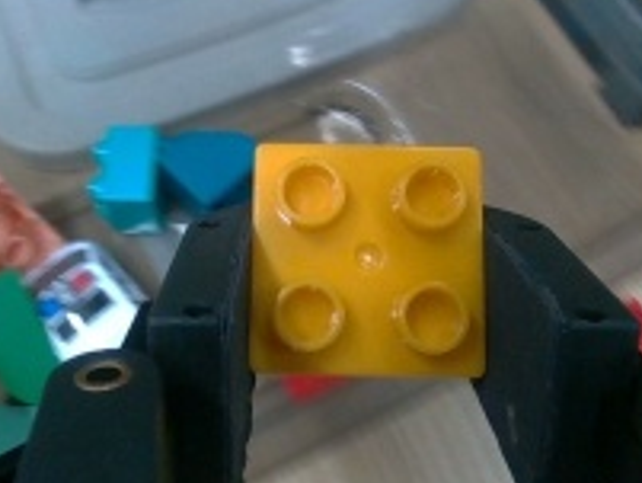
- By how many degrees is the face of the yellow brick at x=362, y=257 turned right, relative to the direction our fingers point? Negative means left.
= -1
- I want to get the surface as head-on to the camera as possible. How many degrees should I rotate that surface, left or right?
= Turn it left by 5 deg
